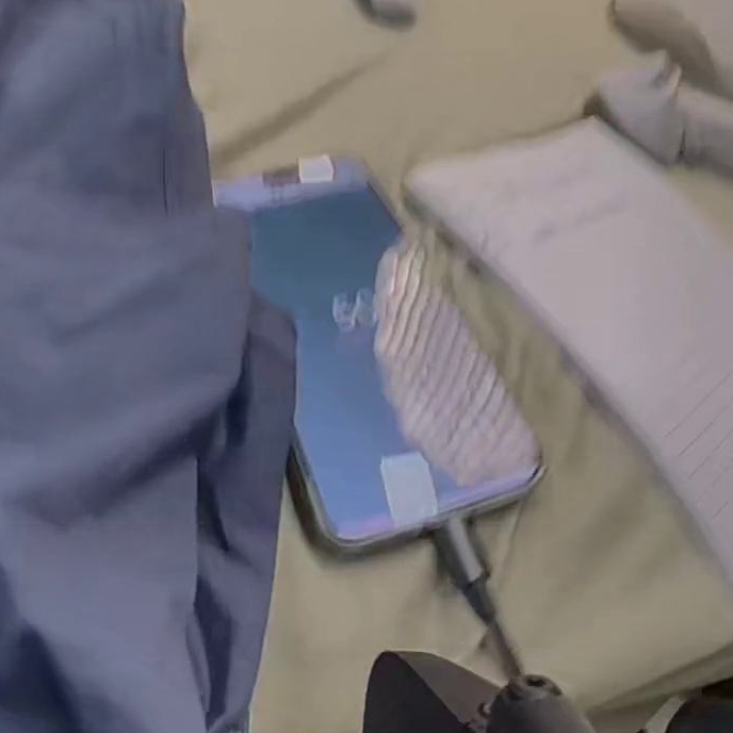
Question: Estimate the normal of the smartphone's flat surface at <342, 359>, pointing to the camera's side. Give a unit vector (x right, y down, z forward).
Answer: [0.19, -0.56, -0.80]

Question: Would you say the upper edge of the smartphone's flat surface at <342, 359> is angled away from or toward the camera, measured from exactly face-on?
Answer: Away from the camera

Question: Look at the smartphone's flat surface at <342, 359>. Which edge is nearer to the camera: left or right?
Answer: The left edge

